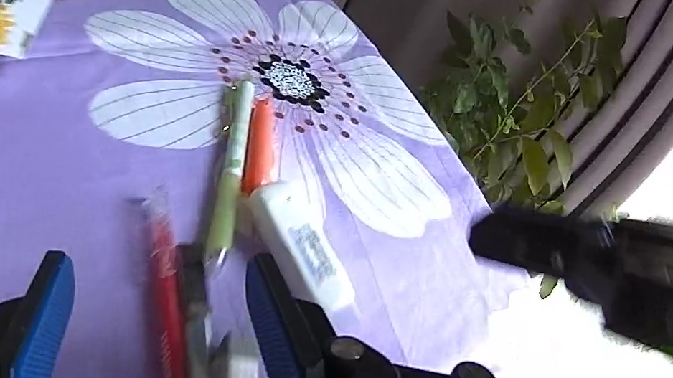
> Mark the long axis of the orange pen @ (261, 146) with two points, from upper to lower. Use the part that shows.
(264, 96) and (258, 195)
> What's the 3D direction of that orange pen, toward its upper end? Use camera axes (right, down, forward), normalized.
(-0.05, -0.80, 0.60)
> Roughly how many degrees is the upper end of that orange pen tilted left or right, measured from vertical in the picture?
4 degrees right
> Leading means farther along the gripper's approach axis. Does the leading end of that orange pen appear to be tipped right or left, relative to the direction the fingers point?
Right
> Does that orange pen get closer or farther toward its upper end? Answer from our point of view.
Farther
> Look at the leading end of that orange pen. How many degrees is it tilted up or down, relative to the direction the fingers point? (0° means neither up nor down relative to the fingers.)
34 degrees up
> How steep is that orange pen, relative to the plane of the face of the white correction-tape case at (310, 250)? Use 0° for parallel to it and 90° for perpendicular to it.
2 degrees
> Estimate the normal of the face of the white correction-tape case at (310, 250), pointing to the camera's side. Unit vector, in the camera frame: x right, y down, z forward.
(0.51, -0.50, -0.69)
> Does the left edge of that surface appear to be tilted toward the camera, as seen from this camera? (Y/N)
Y
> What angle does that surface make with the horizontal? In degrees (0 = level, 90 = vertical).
5 degrees
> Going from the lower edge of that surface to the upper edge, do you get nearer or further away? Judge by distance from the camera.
Further away
